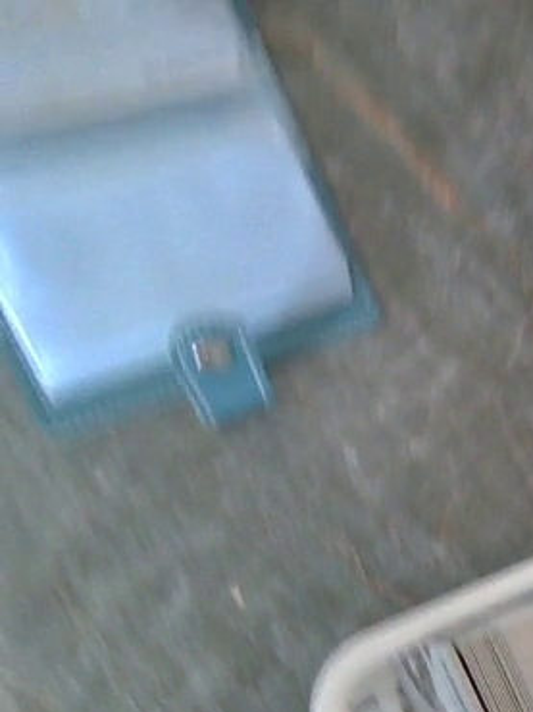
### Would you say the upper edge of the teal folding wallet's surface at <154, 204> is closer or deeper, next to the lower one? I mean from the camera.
deeper

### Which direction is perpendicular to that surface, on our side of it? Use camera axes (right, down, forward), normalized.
(-0.06, -0.21, -0.98)

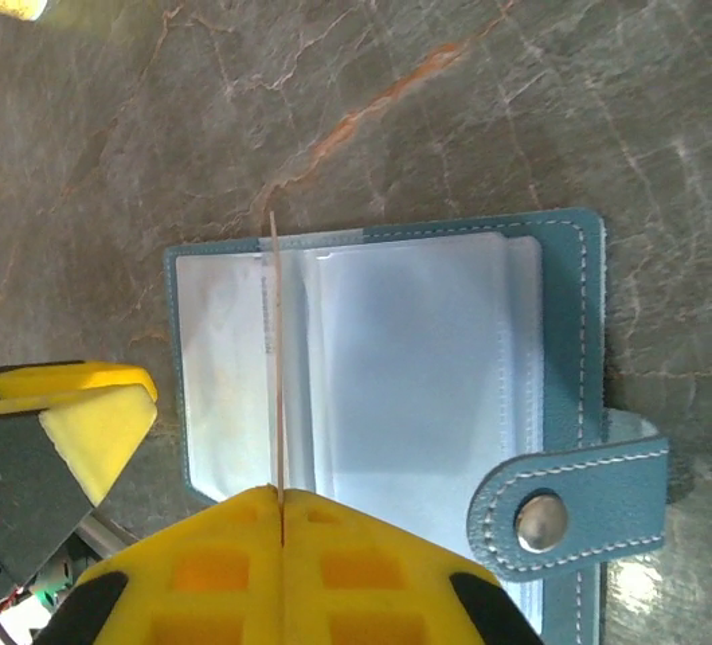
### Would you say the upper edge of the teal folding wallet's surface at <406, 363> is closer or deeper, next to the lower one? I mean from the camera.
closer

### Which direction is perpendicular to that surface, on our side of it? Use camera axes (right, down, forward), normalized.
(-0.60, 0.11, -0.79)

